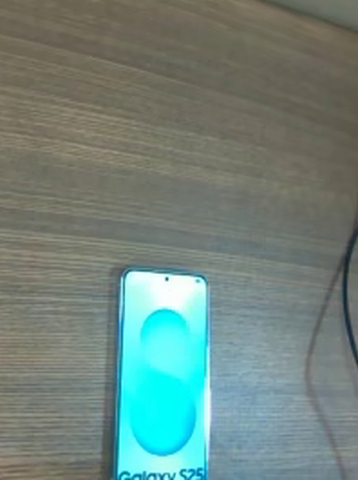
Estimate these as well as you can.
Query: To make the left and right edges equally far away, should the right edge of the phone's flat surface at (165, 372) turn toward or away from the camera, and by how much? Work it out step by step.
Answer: Normal (right, down, forward): [0.50, -0.11, -0.86]
Result: turn it toward the camera by 29°
